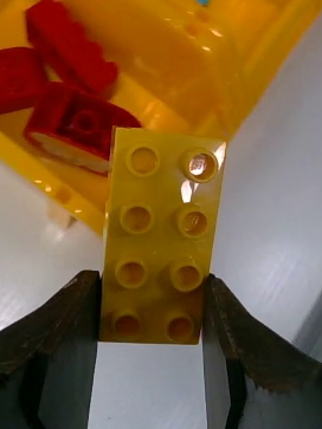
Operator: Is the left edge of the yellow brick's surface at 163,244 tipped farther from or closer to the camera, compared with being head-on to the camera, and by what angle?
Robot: closer by 10 deg
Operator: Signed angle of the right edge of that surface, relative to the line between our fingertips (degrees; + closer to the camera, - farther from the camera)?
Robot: -11
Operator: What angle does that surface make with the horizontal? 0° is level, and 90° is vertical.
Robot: 18 deg
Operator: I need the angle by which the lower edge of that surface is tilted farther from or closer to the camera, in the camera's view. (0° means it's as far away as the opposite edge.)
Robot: farther by 12 deg
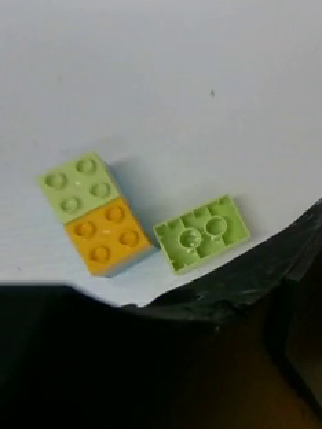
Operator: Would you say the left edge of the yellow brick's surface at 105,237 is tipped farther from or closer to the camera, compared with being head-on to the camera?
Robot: farther
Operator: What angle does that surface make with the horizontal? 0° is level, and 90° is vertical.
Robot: 2 deg
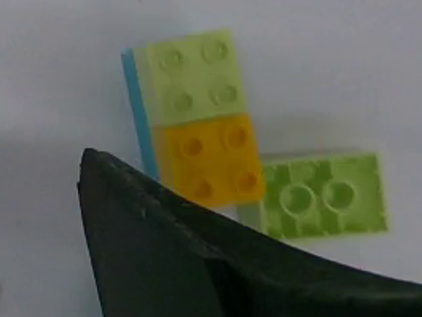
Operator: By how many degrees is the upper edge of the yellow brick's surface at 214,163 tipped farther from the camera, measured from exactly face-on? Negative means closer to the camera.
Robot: -5
